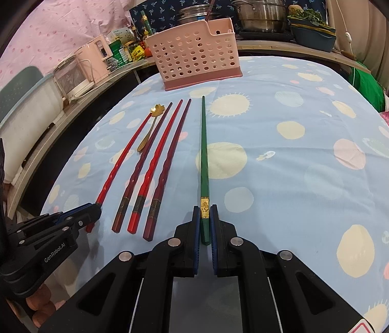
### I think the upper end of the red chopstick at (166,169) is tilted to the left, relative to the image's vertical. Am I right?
No

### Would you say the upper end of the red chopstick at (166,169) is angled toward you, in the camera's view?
No

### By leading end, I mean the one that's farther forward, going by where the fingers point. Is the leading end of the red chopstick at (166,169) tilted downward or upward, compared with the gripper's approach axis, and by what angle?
Up by 38 degrees

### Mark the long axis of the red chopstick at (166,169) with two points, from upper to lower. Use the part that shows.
(190,99) and (147,240)

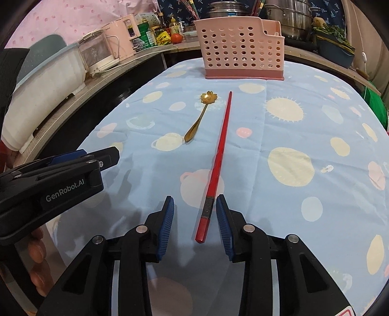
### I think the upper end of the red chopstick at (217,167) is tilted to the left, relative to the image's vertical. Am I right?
No

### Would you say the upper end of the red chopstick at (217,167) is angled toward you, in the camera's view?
No

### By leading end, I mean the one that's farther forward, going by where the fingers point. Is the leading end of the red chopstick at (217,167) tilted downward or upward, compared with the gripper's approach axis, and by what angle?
Up by 39 degrees

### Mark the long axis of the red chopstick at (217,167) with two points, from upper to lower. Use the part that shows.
(231,91) and (199,243)

